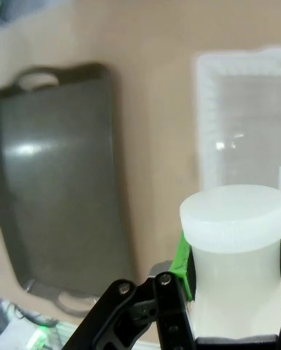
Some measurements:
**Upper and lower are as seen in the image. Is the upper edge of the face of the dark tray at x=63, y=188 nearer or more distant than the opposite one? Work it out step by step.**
Normal (right, down, forward): x=-0.35, y=0.24, z=-0.91
Result: Nearer

